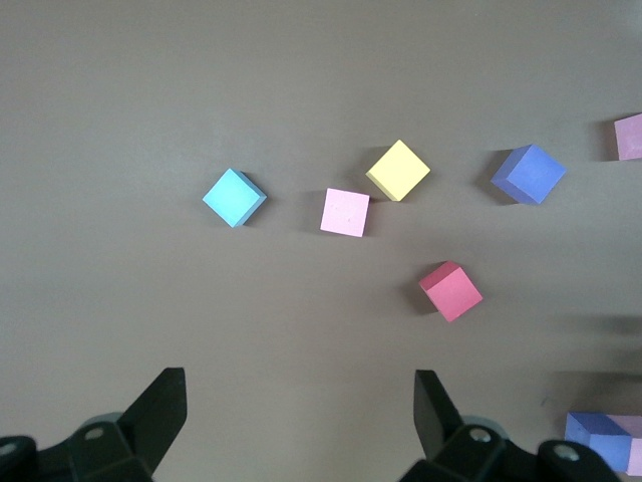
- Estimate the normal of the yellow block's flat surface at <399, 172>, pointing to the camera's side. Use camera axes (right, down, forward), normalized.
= [-0.03, 0.11, -0.99]
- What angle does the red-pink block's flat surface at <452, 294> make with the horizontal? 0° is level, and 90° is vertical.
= 1 deg
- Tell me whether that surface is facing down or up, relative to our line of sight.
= Down
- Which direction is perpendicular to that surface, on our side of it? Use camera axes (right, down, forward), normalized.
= [-0.04, 0.10, -0.99]
